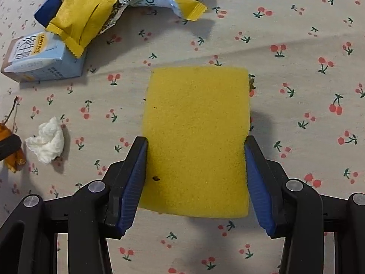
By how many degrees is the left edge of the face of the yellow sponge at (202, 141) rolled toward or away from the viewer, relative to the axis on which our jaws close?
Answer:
7° away from the viewer
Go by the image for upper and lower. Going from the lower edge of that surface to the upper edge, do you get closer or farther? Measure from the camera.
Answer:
farther
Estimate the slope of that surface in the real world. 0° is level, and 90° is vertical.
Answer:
7°
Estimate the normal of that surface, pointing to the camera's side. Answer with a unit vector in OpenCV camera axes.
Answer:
(-0.17, -0.22, -0.96)
